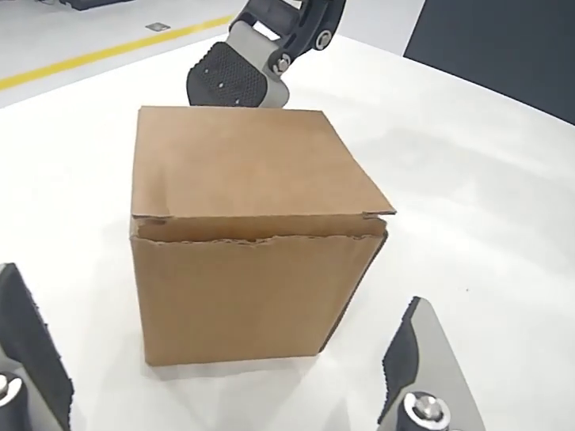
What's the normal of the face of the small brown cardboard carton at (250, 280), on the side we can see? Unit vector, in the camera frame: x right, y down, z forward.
(0.24, 0.66, -0.71)
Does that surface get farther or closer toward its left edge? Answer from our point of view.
Closer.
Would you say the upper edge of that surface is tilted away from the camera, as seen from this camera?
Nope.
